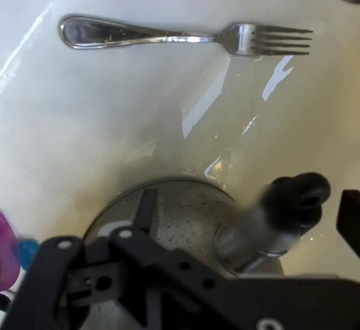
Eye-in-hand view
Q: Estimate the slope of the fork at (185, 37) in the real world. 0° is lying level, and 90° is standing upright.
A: 2°
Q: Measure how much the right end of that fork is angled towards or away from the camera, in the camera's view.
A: Away by 19°
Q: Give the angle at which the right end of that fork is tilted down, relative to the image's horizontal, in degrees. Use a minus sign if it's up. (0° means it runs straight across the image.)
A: 3
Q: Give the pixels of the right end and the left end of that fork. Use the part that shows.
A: (310, 44) and (59, 30)
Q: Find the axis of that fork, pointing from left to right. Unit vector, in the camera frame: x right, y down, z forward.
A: x=0.96, y=-0.05, z=0.28
